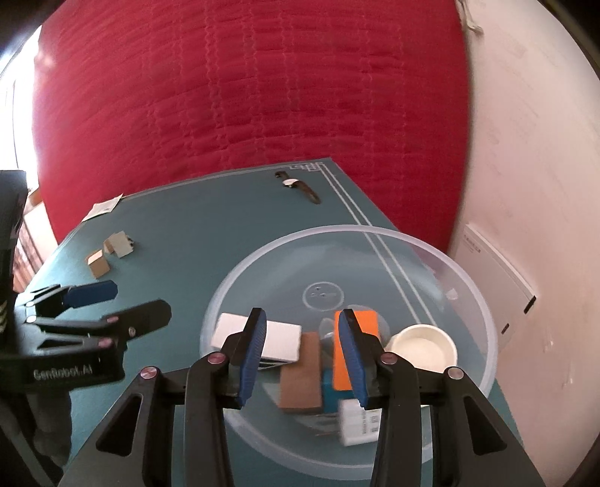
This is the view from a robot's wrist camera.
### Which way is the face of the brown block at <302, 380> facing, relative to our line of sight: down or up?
up

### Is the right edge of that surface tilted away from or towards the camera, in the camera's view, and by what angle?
towards by 5 degrees

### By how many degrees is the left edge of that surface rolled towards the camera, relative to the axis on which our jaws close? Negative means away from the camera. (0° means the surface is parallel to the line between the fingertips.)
-5

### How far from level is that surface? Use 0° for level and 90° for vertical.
2 degrees

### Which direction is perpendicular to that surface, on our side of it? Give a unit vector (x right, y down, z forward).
(-0.09, -0.80, -0.60)

